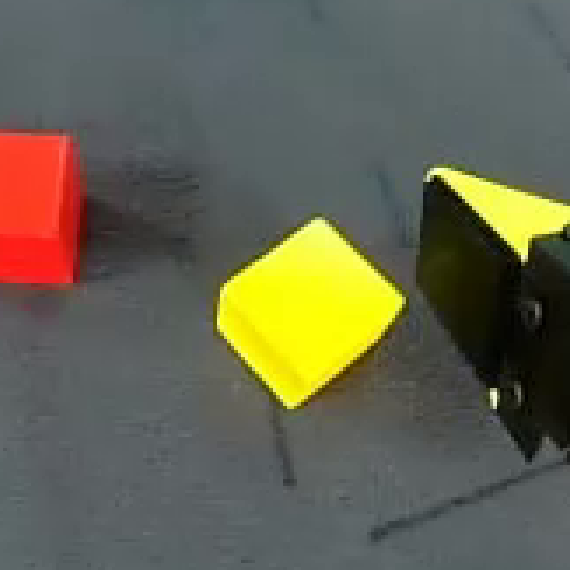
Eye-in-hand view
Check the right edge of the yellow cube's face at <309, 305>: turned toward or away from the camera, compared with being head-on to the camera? Away from the camera
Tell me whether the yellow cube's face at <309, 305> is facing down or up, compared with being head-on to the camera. Up
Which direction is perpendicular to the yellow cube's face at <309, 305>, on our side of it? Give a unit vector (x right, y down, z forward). x=0.11, y=-0.37, z=-0.92
